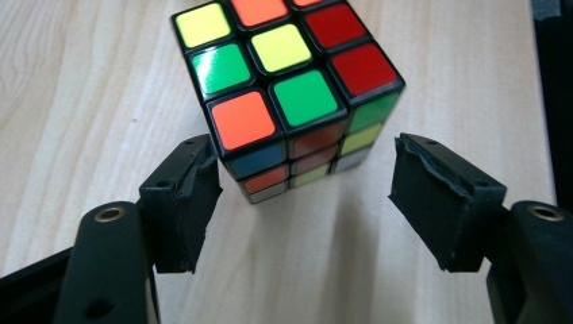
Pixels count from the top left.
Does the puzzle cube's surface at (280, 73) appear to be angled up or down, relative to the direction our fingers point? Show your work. Normal (right, down, forward): x=-0.02, y=-0.30, z=-0.95
Fingers: x=0.00, y=-0.32, z=0.95
Result: Up.
